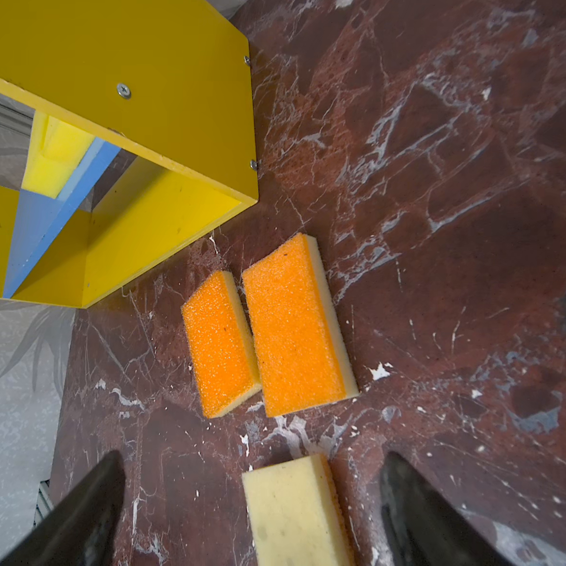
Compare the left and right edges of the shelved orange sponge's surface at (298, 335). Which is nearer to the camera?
The right edge

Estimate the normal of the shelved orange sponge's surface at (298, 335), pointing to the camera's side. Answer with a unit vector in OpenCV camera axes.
(-0.66, -0.16, -0.74)

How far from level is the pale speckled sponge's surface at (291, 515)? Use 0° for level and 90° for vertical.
1°

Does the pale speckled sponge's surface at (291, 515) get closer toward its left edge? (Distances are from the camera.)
No

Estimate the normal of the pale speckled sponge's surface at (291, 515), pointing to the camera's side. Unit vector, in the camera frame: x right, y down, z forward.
(-0.65, -0.15, -0.74)

